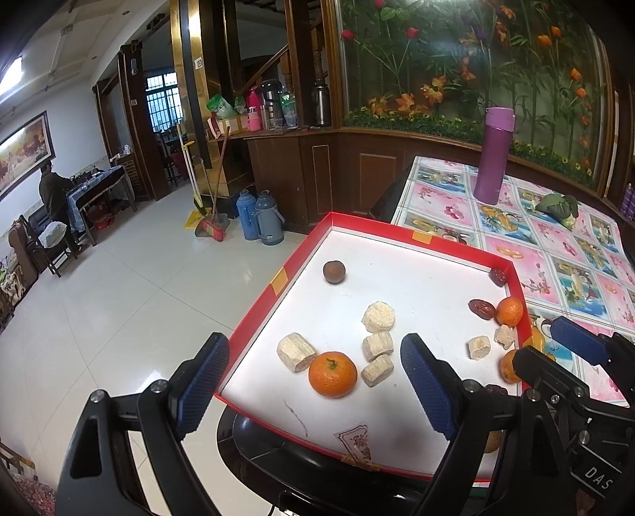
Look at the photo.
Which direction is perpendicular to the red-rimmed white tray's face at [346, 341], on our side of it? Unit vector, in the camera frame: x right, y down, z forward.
x=-0.03, y=-0.77, z=-0.64
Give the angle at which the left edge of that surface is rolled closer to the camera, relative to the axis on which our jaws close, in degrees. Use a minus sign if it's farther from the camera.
-3
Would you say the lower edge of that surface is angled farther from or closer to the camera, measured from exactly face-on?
closer
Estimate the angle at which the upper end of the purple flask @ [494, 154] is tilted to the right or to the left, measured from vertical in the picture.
right by 8°
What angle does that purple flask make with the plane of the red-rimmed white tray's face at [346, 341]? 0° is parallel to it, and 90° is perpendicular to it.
86°
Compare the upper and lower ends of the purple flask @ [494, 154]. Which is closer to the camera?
upper
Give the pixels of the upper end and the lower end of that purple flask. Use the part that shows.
[498, 105] and [485, 203]
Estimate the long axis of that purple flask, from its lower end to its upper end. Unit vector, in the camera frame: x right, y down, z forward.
x=-0.09, y=-0.79, z=-0.61
